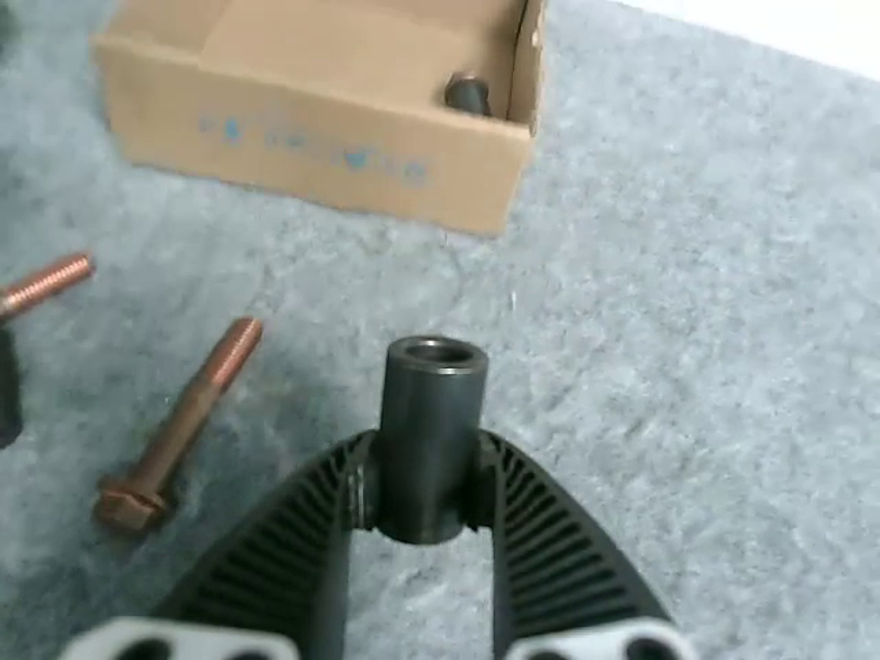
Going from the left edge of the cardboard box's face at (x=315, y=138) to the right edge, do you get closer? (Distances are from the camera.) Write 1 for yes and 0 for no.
1
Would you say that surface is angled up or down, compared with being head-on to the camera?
Down.
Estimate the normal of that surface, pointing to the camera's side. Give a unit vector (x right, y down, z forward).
[-0.13, 0.80, -0.58]
